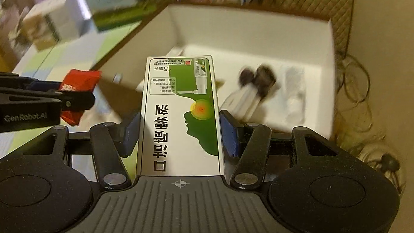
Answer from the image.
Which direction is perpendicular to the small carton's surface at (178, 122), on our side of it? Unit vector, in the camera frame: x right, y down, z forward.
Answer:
x=0.08, y=-0.46, z=-0.88
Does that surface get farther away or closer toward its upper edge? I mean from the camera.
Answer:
farther away
